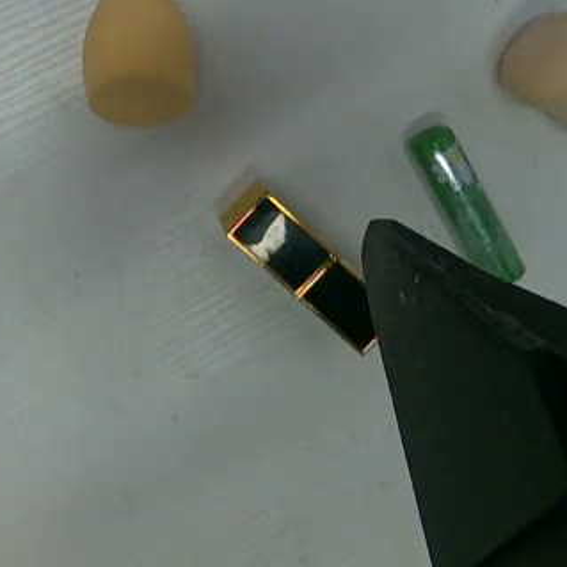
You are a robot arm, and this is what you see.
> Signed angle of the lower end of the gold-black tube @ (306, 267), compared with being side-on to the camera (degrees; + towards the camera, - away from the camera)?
-22
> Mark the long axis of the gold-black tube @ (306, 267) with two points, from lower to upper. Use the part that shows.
(377, 341) and (239, 197)
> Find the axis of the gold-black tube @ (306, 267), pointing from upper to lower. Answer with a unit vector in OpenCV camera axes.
x=0.65, y=0.67, z=0.36
